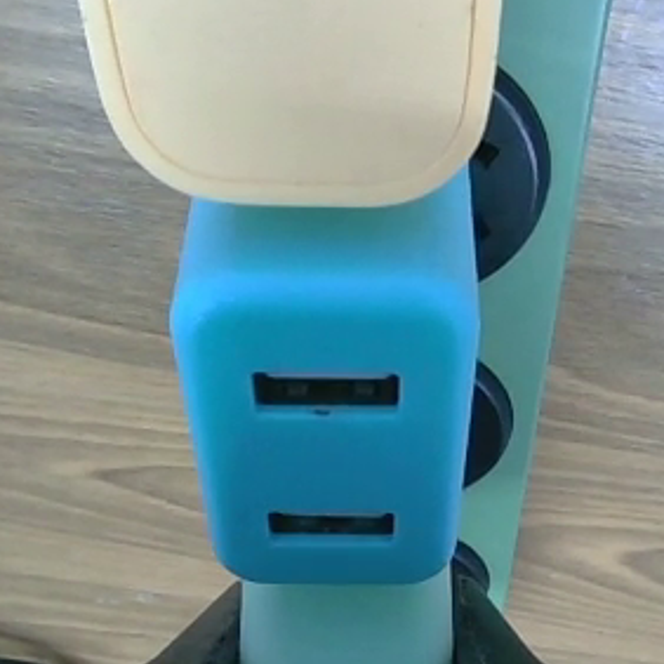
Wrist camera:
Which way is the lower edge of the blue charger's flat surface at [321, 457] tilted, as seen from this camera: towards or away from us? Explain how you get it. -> Normal (right, down, forward): [-0.03, 0.62, -0.78]
Result: away from us
